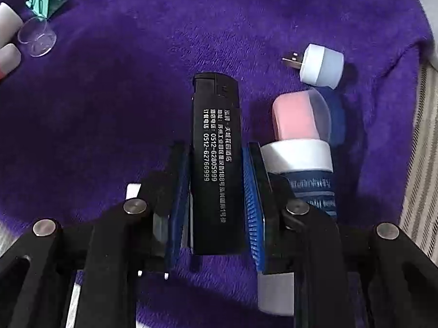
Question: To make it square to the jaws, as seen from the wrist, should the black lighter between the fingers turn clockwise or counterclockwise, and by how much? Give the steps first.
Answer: Ends: upper (x=213, y=72); lower (x=219, y=256)
Axis, lower to upper (right, down, forward): x=-0.03, y=-0.98, z=0.19
Fingers: x=-0.01, y=-0.53, z=0.85
Result: turn it clockwise by 3°

